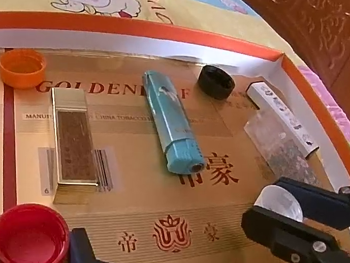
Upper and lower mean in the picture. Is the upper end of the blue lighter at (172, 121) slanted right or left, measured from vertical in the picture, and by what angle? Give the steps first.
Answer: Ends: upper (152, 69); lower (188, 175)
Result: 19° left
